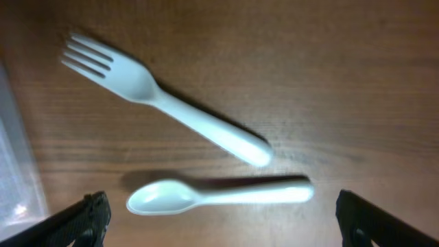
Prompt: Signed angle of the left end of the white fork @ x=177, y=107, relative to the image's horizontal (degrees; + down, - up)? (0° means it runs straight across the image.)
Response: -30

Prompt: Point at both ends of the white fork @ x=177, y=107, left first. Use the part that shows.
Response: x=66, y=43 and x=269, y=162

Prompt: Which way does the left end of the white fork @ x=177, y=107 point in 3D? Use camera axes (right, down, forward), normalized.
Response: (-0.82, -0.49, -0.29)

